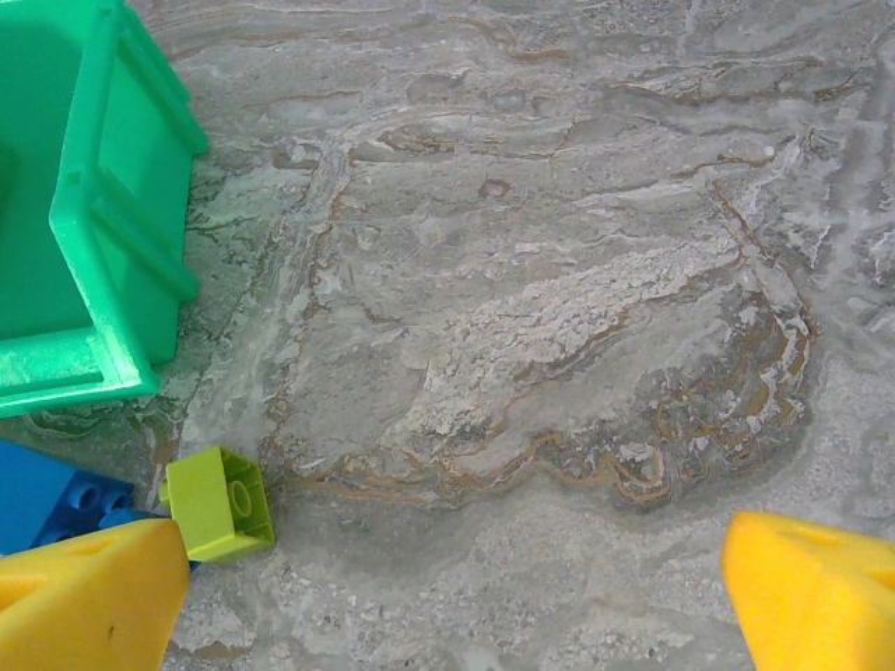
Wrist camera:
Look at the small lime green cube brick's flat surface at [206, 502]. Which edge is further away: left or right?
left
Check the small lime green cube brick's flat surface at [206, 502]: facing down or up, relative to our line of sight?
up
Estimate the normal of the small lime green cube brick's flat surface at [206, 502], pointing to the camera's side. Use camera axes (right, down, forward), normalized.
(-0.13, -0.42, -0.90)
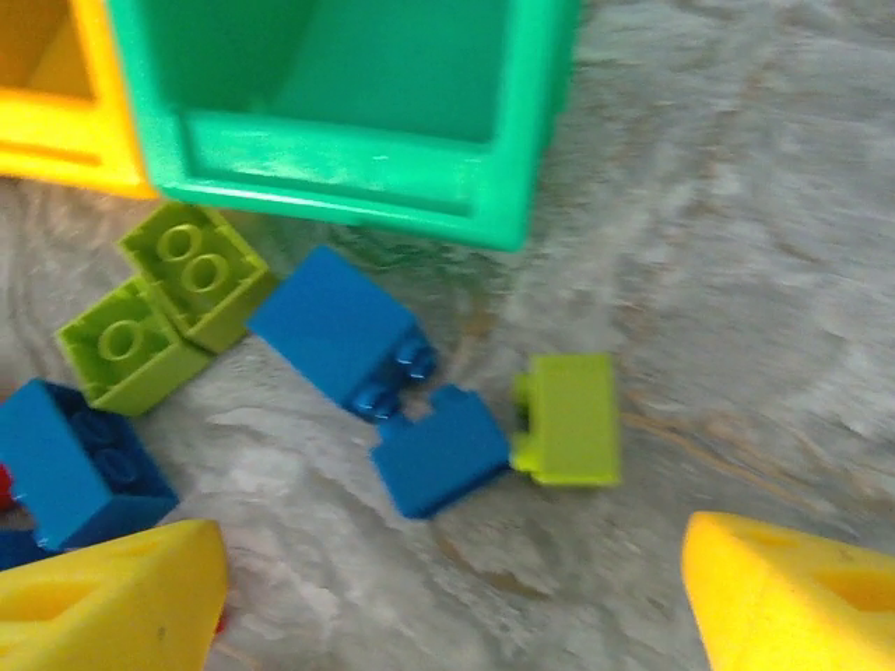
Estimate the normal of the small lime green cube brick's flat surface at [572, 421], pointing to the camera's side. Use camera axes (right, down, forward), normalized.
(-0.14, -0.31, -0.94)
